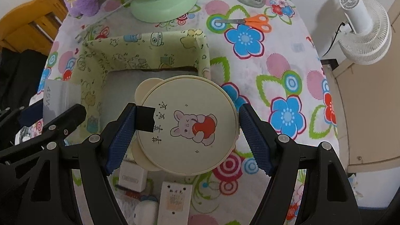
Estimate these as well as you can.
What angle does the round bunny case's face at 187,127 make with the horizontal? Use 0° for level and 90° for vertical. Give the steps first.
Normal (right, down, forward): (0.11, -0.09, -0.99)
Up: (-0.01, -0.19, -0.98)
Result: 9°.
